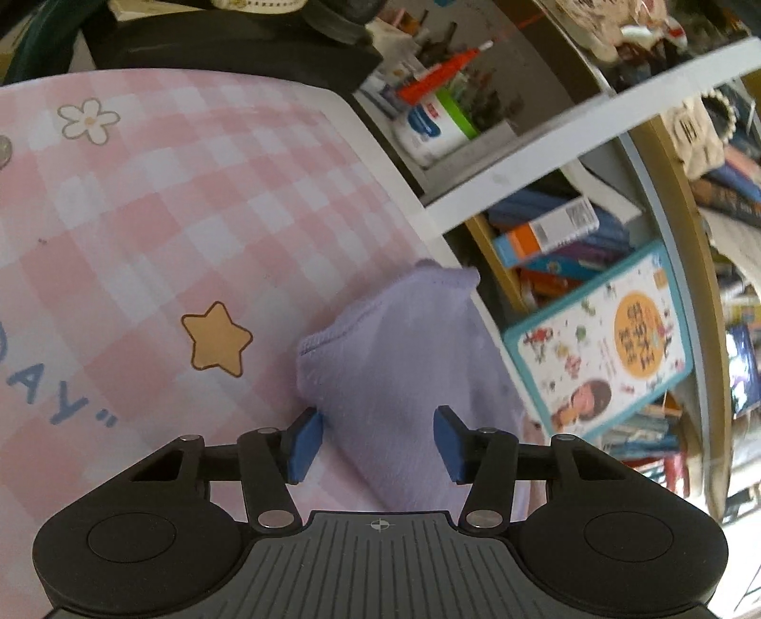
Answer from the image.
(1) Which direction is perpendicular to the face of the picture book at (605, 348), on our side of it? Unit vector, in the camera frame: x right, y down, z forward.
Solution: [-0.12, 0.26, -0.96]
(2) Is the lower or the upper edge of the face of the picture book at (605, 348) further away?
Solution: lower
